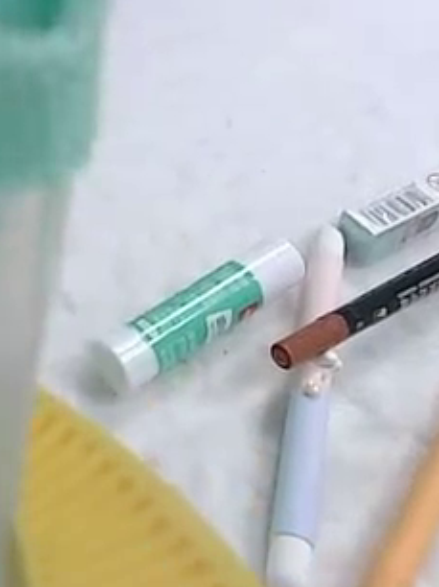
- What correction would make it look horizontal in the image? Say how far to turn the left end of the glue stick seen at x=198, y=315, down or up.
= turn it up by 33 deg
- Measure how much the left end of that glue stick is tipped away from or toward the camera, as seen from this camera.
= toward the camera by 34 deg
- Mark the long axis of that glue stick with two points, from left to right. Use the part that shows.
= x=103, y=378 and x=298, y=251
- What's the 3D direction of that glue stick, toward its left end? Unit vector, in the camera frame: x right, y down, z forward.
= x=-0.68, y=0.46, z=-0.58
